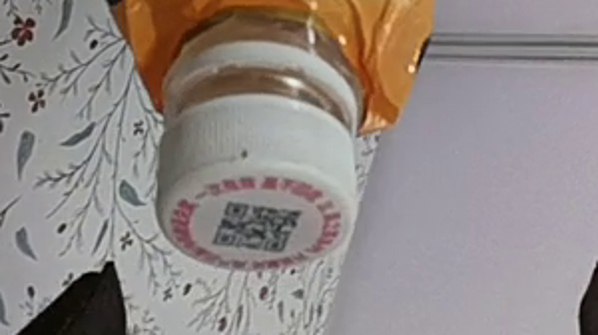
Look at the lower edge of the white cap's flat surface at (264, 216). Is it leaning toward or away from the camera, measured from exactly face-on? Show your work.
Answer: Normal (right, down, forward): (0.07, 0.80, -0.60)
Result: Away from the camera
